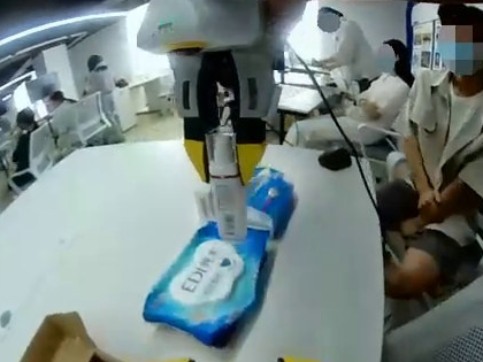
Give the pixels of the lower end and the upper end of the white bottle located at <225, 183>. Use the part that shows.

<235, 241> and <216, 126>

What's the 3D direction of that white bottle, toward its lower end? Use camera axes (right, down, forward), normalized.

[0.12, 0.93, 0.36]

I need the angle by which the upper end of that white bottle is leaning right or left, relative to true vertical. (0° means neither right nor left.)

2° left

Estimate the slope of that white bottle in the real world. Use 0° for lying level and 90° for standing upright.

79°

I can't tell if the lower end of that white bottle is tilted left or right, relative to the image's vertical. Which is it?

right

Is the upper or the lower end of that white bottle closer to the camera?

upper

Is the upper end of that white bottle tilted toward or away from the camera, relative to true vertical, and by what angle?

10° away

